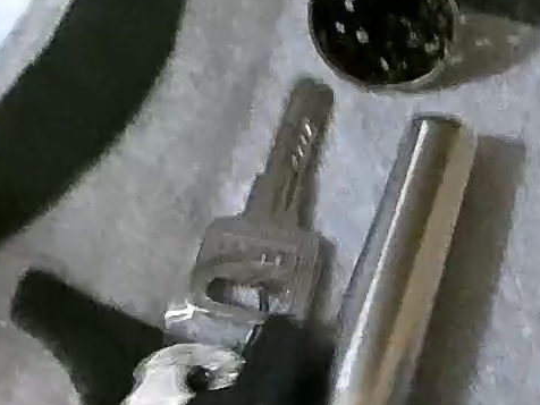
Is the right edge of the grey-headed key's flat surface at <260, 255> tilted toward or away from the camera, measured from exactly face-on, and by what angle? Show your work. Normal (right, down, forward): x=-0.16, y=-0.61, z=-0.78
Result: 12 degrees toward
